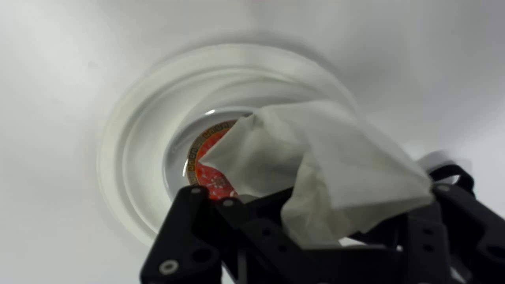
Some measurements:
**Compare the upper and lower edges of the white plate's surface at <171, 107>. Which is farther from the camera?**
The lower edge.

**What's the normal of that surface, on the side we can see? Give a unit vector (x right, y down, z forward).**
[0.08, 0.48, -0.87]

